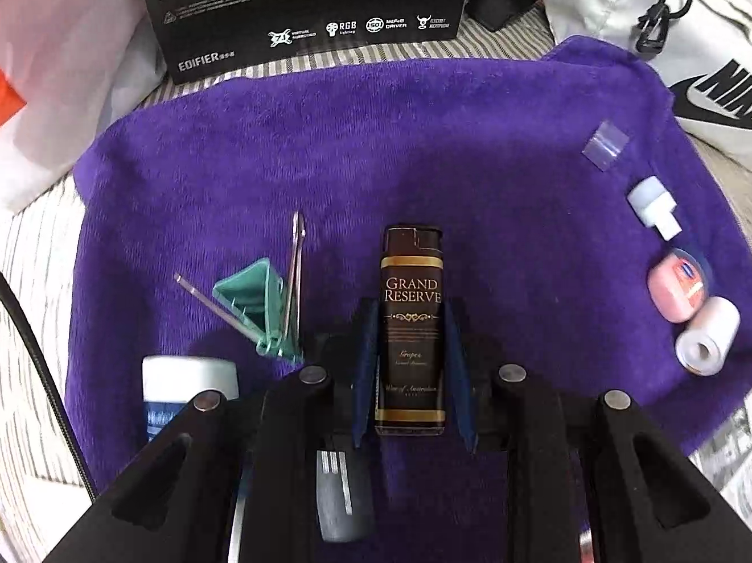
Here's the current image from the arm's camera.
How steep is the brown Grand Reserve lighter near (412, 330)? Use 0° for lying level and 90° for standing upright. 1°
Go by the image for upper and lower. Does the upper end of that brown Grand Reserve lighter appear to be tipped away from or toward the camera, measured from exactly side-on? away from the camera
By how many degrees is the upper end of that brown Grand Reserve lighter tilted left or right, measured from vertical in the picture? 2° right
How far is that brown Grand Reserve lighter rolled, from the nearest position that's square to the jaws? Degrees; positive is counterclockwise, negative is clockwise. -3
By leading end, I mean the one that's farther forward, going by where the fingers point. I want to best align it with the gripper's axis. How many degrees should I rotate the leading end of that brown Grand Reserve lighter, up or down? turn it 47° down
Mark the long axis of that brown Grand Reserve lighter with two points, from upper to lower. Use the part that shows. (416, 225) and (407, 435)
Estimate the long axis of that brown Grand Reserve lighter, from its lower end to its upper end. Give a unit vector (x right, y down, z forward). (0.08, -0.95, 0.29)
